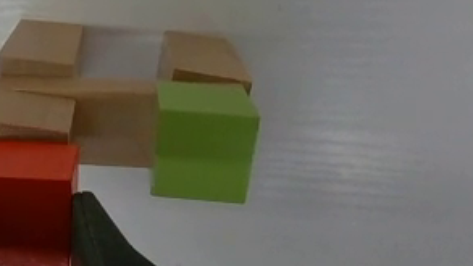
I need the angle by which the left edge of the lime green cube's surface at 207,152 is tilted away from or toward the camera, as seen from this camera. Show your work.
Normal (right, down, forward): x=0.15, y=0.35, z=-0.93
Result: Toward the camera by 7 degrees.
